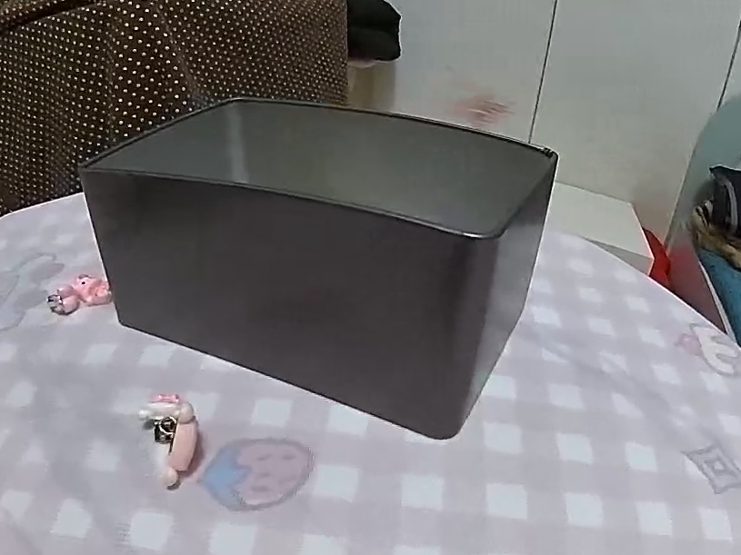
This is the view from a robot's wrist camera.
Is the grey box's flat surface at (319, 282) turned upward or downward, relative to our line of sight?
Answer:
down
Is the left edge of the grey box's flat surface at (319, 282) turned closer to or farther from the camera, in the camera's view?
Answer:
farther
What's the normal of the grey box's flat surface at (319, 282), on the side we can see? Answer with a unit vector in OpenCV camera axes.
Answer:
(-0.43, 0.45, -0.78)
